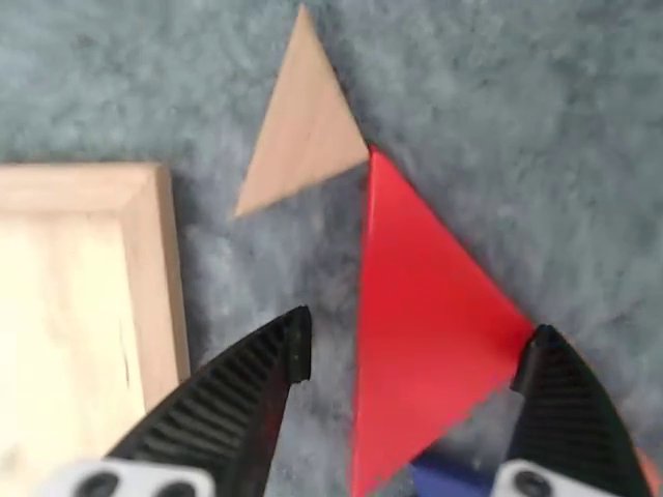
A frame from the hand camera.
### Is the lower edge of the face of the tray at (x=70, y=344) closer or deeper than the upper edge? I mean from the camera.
Deeper

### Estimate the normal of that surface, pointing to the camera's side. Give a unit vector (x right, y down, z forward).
[0.00, 0.28, -0.96]

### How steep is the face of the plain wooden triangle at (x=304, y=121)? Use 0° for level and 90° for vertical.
3°

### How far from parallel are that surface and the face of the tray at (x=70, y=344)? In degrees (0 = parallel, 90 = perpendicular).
3°

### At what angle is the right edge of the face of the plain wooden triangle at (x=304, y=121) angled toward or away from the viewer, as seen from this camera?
7° toward the viewer

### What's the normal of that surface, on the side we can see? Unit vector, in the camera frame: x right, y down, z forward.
[-0.06, 0.29, -0.96]

